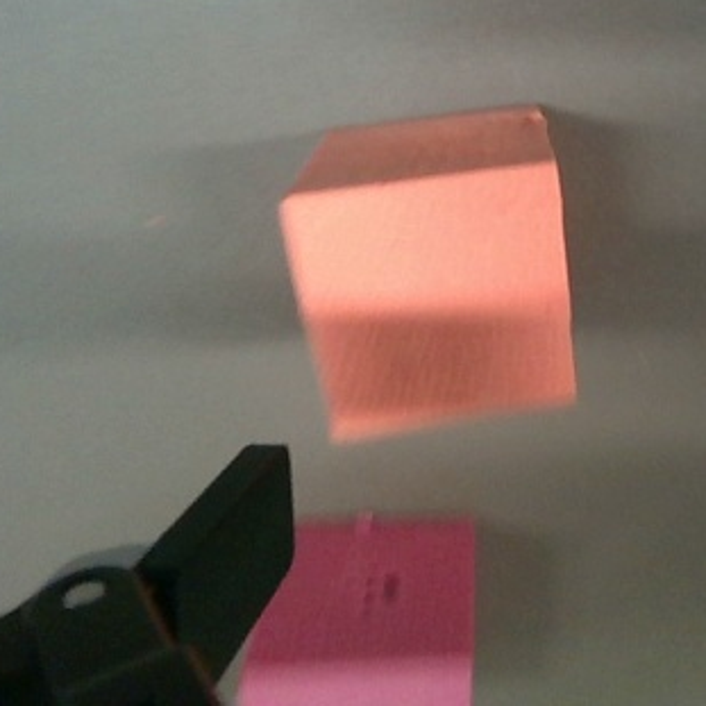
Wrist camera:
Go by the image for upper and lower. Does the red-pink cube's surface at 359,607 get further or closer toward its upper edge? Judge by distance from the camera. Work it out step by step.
Normal (right, down, forward): x=-0.03, y=-0.87, z=-0.50
Result: further

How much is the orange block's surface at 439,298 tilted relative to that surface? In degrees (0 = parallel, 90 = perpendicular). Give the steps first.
Normal (right, down, forward): x=-0.10, y=0.44, z=-0.89
Other normal: x=-0.03, y=-0.87, z=-0.50
Result: 87°

